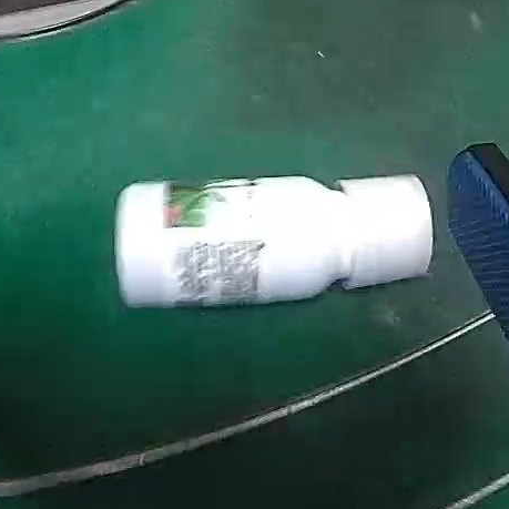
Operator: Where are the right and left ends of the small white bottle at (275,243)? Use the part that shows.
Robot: (434,224) and (114,251)
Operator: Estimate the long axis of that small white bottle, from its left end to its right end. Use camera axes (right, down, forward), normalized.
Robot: (0.99, -0.07, 0.10)
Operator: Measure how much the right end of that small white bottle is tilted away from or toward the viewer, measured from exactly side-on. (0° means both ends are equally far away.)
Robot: 8° away.
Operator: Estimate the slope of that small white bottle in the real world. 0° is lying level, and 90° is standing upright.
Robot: 3°.
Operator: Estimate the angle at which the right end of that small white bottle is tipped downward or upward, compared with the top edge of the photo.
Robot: 5° up.
